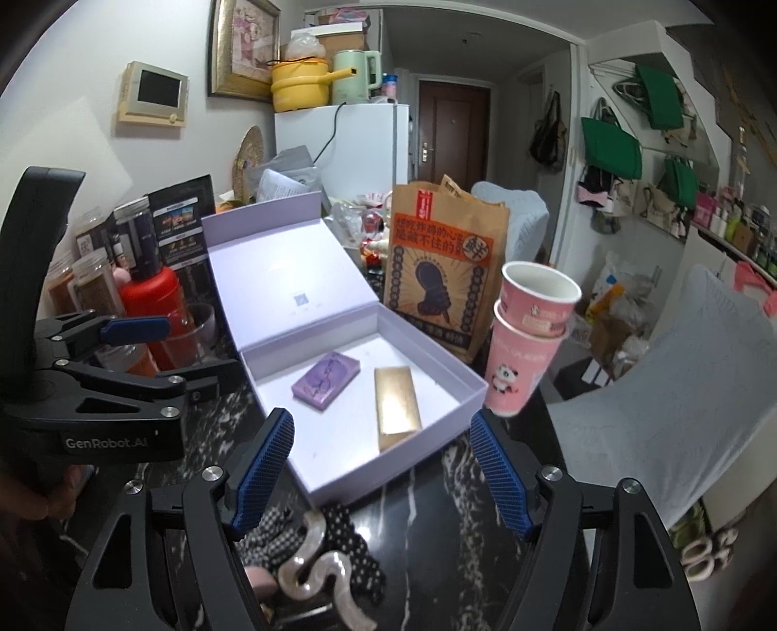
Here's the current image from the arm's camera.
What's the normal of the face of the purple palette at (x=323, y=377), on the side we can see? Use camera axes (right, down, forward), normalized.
x=0.04, y=-0.83, z=-0.56

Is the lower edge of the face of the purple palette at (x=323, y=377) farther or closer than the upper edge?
Closer.

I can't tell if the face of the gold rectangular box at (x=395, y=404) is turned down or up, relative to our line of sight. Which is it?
Up.

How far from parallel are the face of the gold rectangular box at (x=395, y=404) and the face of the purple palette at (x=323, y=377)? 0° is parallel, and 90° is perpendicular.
3 degrees.

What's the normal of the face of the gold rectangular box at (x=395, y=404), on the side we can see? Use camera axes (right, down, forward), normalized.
x=-0.01, y=-0.84, z=-0.54

